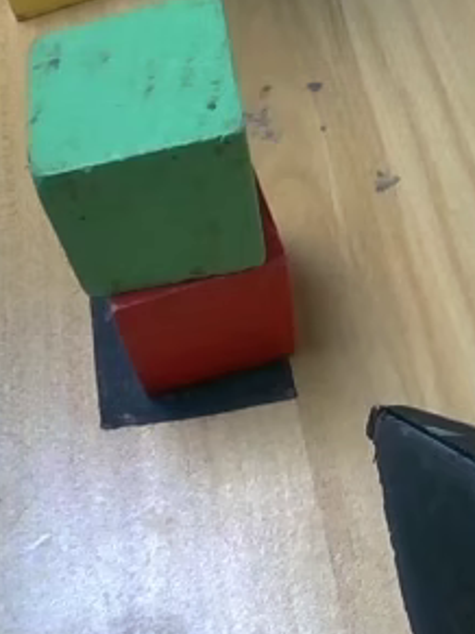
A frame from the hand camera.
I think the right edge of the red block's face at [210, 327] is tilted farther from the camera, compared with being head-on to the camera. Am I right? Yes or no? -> Yes.
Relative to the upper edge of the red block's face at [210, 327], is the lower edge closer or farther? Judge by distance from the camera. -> Farther.
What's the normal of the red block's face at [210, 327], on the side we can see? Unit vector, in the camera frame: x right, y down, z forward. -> x=0.24, y=0.77, z=-0.59
